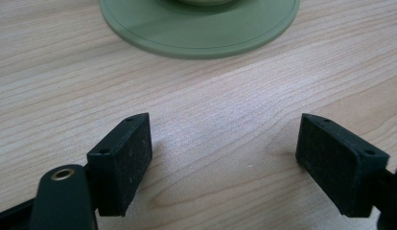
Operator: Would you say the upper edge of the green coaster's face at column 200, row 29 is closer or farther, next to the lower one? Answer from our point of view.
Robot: farther
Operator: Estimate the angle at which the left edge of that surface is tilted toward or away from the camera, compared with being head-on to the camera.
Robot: away by 1 degree
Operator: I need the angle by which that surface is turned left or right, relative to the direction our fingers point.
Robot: 0 degrees
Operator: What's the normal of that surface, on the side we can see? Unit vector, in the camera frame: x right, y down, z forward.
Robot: x=-0.02, y=-0.47, z=-0.88
